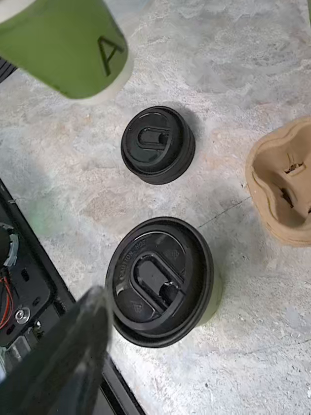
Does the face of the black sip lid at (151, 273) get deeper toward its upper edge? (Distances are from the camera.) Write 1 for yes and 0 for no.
1
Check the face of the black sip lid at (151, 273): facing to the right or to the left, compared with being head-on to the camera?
left
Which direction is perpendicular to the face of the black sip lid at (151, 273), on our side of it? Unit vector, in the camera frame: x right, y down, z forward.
x=-0.40, y=-0.30, z=-0.86
